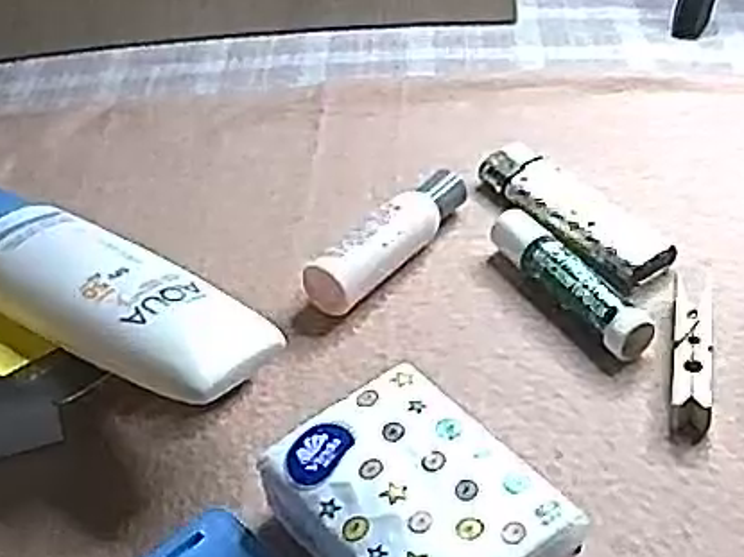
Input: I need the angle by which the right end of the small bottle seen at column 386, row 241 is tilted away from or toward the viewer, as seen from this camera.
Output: Away by 37°
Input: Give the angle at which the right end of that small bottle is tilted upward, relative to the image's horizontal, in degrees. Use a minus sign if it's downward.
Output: 40
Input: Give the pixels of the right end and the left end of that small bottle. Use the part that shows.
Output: column 465, row 176 and column 308, row 306
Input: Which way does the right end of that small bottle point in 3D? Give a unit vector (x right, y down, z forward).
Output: [0.62, -0.53, 0.57]
